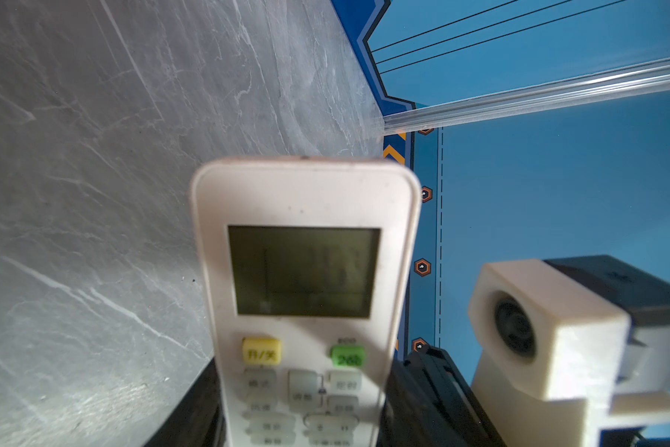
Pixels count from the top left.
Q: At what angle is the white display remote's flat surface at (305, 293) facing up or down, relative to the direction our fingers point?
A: 7 degrees up
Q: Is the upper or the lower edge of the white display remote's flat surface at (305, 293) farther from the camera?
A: the lower edge
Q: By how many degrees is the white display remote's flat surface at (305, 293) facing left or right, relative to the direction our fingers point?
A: 2 degrees left
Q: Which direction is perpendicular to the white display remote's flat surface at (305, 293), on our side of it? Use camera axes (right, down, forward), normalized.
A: [0.10, 0.36, -0.93]
